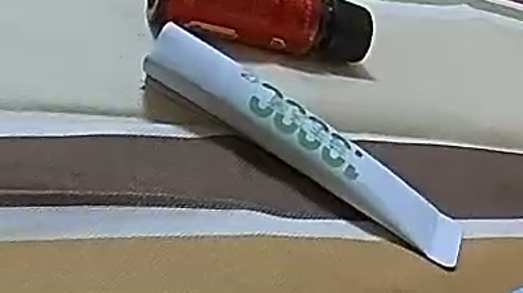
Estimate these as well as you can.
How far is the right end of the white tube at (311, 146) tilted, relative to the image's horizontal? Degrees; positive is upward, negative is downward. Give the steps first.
Ends: right (461, 256); left (153, 46)
Result: -34

